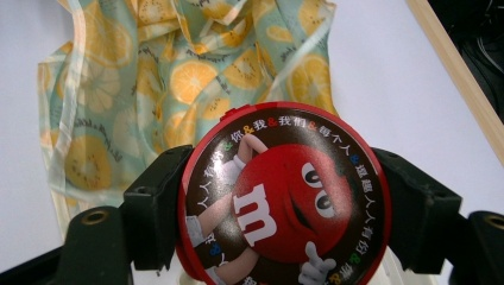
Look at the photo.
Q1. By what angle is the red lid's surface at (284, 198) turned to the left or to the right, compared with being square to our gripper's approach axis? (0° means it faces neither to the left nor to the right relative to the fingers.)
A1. Right by 2 degrees.

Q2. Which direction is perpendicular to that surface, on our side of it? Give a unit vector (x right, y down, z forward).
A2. (0.04, -0.12, -0.99)

